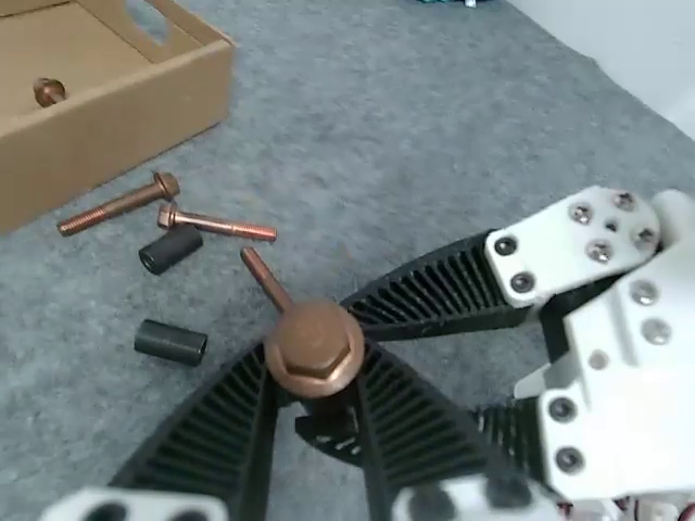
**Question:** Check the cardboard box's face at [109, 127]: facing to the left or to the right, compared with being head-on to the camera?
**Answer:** To the right.

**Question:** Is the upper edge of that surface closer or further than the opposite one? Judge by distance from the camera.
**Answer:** Closer.

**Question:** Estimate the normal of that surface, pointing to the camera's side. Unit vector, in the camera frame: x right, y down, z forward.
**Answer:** (0.75, 0.64, -0.18)

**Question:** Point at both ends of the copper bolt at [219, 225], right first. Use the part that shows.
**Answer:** [276, 236] and [159, 213]

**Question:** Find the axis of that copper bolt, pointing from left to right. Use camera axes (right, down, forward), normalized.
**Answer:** (0.93, 0.18, 0.33)

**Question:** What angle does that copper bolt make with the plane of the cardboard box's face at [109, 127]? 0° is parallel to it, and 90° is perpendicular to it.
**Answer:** 49°.

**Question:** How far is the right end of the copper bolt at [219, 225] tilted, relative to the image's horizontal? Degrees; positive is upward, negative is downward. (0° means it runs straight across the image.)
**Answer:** -11

